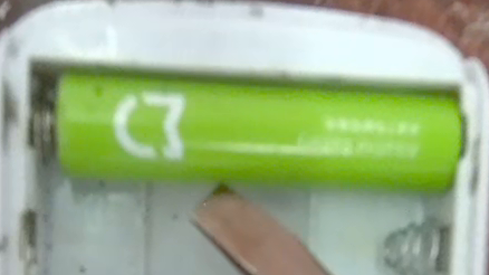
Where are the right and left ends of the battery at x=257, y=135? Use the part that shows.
x=462, y=149 and x=55, y=120
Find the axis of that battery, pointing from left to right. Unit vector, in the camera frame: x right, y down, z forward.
x=0.99, y=0.07, z=0.14
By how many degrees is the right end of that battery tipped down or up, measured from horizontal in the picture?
4° down
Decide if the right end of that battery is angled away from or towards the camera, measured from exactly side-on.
away
